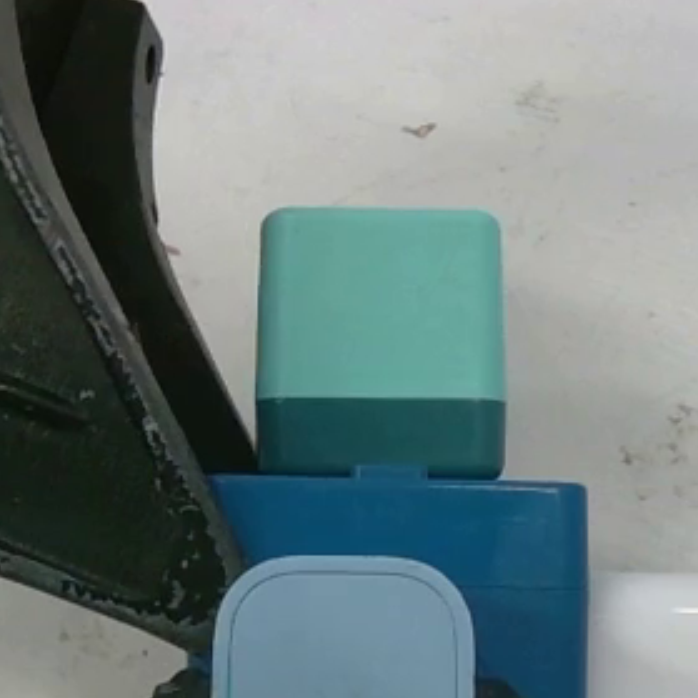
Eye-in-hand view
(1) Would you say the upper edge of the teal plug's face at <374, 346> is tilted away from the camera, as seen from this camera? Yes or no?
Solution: Yes.
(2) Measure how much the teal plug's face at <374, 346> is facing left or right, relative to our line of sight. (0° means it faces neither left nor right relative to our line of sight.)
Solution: Right by 5 degrees.
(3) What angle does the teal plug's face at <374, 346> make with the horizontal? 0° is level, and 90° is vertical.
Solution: 29 degrees.
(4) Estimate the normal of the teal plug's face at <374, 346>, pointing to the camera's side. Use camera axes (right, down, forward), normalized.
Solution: (0.05, -0.33, -0.94)
